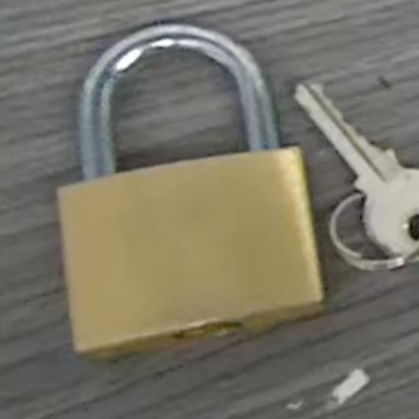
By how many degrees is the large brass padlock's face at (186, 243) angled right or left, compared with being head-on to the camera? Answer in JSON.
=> {"direction": "left", "degrees": 17}
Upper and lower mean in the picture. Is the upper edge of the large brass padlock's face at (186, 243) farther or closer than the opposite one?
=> Farther
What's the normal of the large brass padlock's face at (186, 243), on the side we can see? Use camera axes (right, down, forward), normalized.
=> x=-0.27, y=-0.22, z=-0.94
